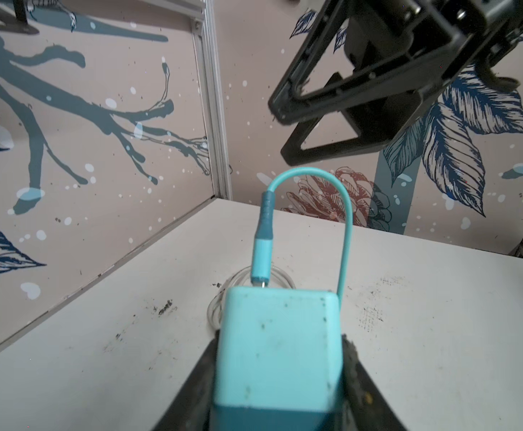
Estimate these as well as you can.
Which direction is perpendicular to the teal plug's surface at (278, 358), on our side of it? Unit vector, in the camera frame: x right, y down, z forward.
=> (-0.06, -0.39, -0.92)
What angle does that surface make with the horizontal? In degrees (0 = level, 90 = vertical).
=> 39 degrees
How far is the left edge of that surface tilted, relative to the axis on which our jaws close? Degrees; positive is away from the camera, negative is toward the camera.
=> 1
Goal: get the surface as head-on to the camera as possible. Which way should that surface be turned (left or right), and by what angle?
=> 0 degrees
